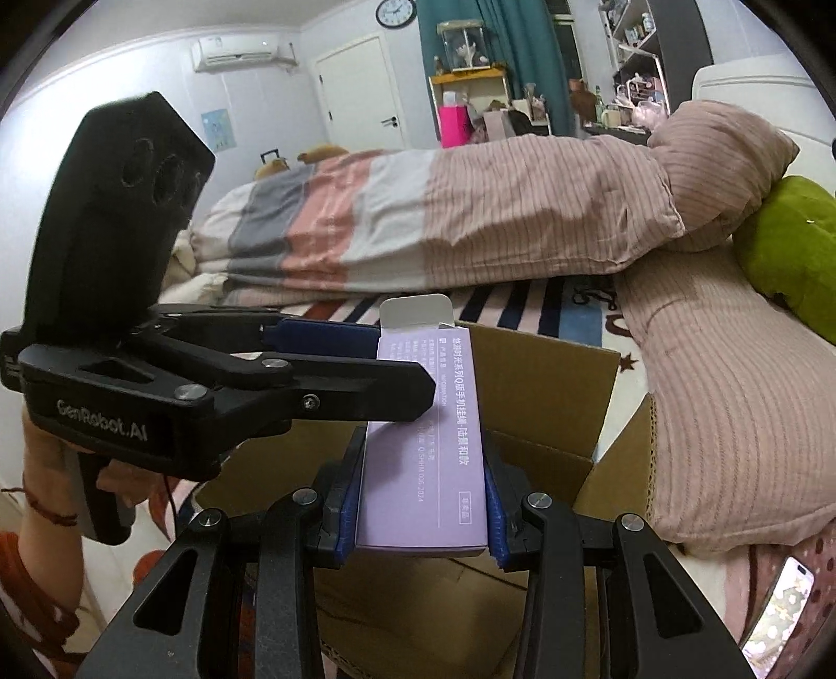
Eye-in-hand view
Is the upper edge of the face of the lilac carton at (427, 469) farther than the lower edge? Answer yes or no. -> Yes
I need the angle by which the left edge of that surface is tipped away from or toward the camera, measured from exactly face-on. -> 5° away
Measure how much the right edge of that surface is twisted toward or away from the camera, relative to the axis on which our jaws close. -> 7° toward
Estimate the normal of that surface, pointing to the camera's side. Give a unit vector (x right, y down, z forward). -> (-0.11, -0.68, -0.72)
